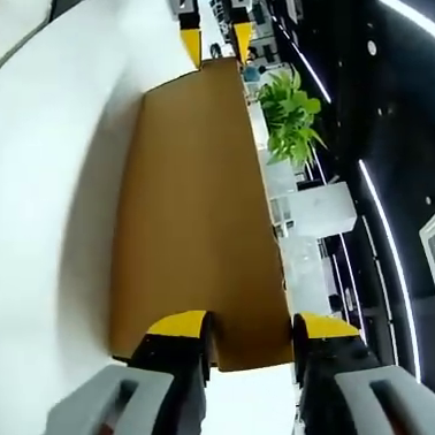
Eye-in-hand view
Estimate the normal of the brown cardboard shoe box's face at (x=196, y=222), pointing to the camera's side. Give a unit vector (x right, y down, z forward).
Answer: (-0.39, -0.39, -0.83)
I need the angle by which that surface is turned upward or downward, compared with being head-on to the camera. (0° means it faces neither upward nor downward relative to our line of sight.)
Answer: upward by 25°
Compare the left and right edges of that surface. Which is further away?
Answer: the left edge
